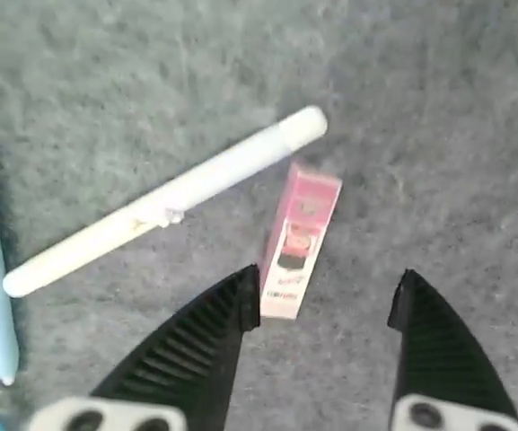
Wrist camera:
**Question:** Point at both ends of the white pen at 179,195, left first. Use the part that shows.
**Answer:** 4,288 and 325,117

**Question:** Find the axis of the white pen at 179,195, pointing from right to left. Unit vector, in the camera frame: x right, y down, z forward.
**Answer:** [-0.87, 0.45, 0.20]

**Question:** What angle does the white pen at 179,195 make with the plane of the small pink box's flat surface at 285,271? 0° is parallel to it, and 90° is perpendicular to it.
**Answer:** 2°

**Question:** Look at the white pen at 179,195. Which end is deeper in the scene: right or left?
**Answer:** the left end

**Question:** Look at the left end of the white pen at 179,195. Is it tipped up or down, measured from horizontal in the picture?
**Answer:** down

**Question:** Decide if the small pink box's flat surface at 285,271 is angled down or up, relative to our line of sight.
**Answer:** down

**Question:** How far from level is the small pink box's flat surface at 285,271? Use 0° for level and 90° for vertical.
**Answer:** 10°

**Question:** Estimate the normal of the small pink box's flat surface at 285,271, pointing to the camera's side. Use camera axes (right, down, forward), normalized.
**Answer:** [0.01, 0.49, -0.87]

